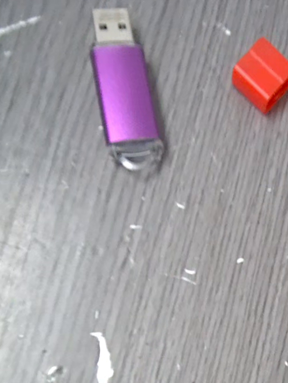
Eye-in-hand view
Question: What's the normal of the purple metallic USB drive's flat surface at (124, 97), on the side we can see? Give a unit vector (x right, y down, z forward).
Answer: (-0.07, -0.47, -0.88)

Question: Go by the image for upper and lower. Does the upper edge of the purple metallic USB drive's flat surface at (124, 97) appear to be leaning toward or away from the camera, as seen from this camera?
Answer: away

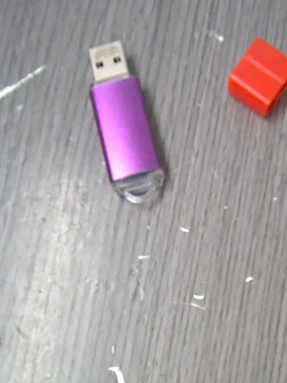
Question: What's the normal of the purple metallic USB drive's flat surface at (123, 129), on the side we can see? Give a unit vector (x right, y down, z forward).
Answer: (-0.14, -0.37, -0.92)

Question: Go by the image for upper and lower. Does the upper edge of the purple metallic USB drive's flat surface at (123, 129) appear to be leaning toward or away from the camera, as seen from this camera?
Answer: away

